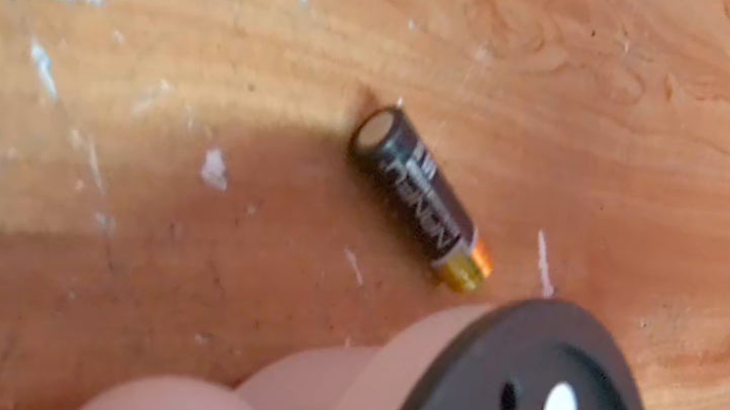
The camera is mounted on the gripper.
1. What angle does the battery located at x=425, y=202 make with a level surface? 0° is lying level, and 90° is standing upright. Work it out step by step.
Ends: upper x=369, y=115; lower x=479, y=287
Axis, lower to upper (right, down, forward): (-0.54, -0.67, -0.51)
Up: (0.77, -0.14, -0.62)
Result: 0°.
